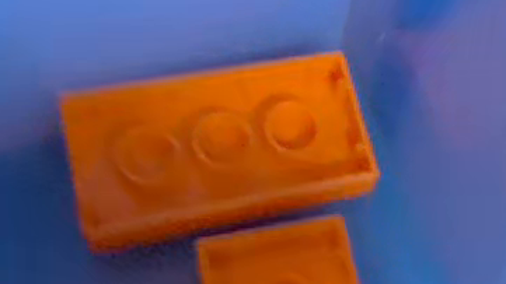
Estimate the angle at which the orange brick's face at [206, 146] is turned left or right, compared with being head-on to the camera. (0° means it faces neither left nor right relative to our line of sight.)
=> 4° right.
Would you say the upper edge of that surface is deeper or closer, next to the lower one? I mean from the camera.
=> Deeper.
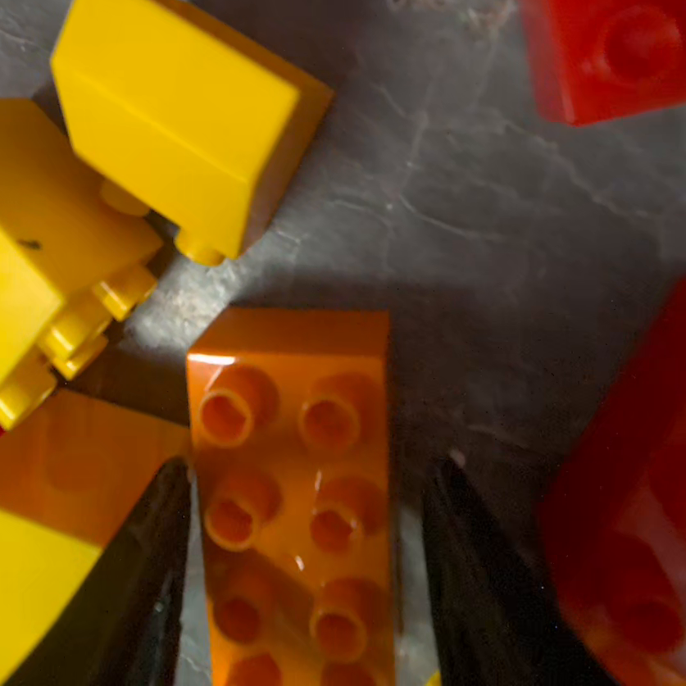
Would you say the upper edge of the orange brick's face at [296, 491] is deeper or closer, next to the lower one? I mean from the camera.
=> Closer.
